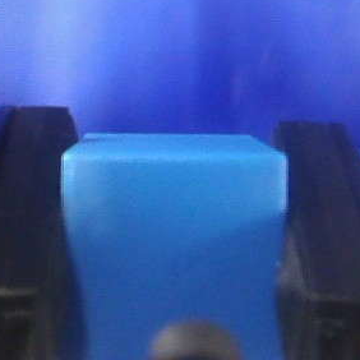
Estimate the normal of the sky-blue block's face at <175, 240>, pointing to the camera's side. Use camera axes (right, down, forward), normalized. (0.06, 0.24, -0.97)
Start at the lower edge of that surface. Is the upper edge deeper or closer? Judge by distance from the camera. closer
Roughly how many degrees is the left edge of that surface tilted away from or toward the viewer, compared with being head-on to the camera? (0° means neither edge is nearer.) 3 degrees toward
